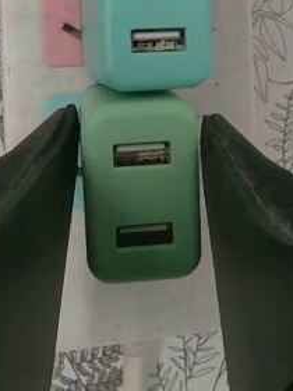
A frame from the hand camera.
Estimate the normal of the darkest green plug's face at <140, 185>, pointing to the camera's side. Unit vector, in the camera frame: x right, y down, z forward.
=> (0.14, 0.28, -0.95)
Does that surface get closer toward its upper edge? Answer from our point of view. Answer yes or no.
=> Yes
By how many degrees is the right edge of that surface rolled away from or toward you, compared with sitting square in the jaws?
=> 8 degrees away from me
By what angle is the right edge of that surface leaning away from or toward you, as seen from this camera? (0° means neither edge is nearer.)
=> 7 degrees away from me
